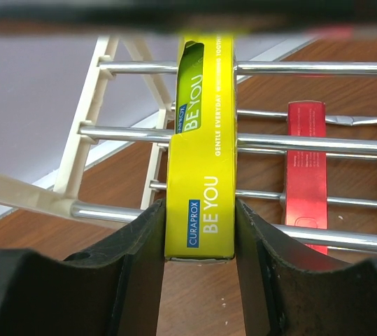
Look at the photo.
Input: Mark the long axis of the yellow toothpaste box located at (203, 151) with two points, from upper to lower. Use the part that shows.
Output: (205, 35) and (200, 260)
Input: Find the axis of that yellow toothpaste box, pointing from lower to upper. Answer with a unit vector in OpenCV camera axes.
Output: [0.04, -0.93, 0.36]
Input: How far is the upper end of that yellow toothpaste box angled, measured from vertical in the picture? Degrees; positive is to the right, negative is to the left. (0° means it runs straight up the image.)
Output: 1
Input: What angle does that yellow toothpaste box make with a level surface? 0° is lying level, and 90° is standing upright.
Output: 4 degrees
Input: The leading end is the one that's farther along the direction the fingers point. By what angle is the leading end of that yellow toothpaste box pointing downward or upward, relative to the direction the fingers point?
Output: 19 degrees upward
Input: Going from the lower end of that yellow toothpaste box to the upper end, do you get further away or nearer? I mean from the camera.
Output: further away
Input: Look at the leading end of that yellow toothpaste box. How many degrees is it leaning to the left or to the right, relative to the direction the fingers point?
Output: 1 degree to the right
